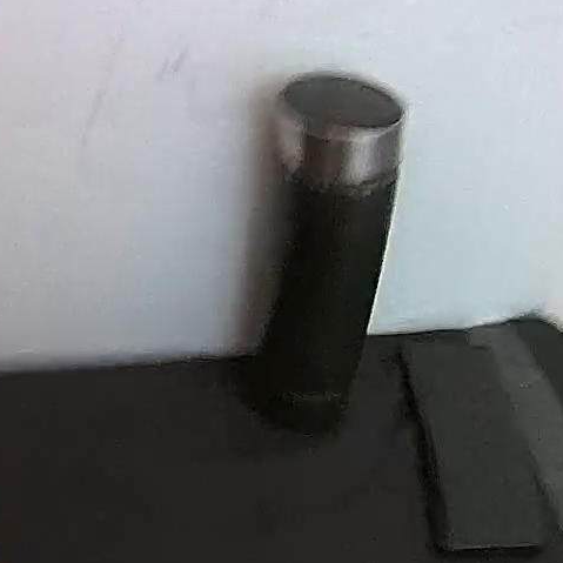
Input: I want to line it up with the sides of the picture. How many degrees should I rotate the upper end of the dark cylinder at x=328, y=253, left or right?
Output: turn it 8° left
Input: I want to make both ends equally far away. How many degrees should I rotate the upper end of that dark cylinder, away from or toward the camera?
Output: turn it 31° away from the camera
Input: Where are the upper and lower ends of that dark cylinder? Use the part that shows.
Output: x=343, y=73 and x=293, y=430
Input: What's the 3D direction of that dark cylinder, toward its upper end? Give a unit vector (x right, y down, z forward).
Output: [0.11, -0.84, -0.53]
